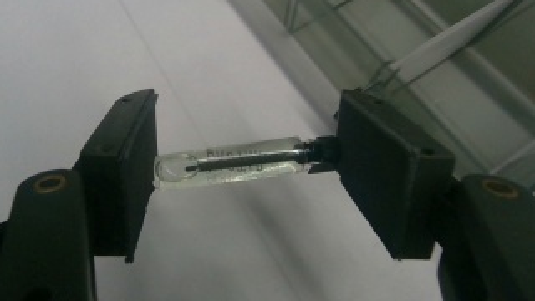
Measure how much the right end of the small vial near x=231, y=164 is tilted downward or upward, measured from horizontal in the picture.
7° up
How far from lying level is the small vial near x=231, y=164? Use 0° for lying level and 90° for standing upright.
1°
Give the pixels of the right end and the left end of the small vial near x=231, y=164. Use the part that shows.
x=311, y=155 and x=153, y=173
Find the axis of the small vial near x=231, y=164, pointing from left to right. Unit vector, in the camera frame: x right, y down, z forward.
x=0.98, y=-0.13, z=0.12
